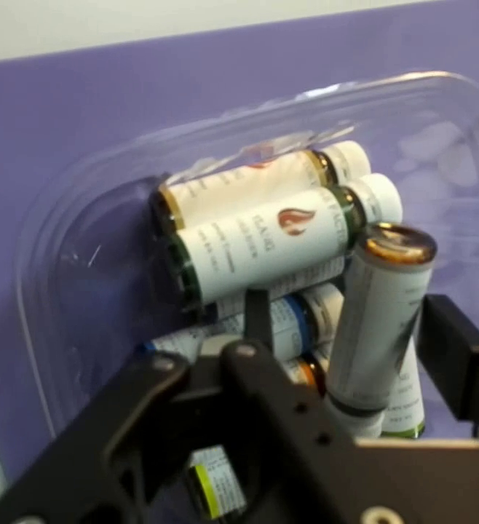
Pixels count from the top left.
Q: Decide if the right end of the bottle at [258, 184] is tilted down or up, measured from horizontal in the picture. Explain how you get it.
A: Ends: right [366, 153]; left [153, 215]
Result: Up.
